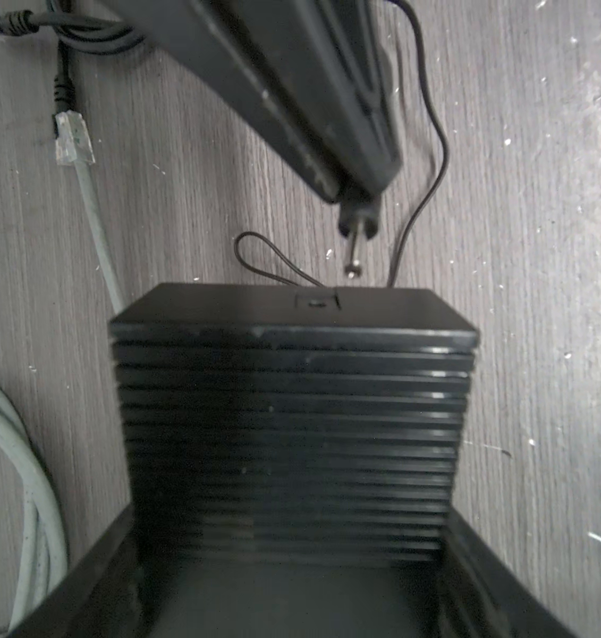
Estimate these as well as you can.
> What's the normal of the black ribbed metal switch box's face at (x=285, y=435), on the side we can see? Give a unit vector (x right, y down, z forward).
(0.00, 0.31, -0.95)
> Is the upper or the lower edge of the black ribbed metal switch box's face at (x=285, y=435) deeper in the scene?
Lower
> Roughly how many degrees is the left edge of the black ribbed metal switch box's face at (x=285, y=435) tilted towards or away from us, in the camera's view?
Away by 2 degrees
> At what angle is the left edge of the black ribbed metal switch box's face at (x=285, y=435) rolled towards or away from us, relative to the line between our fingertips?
Away by 3 degrees
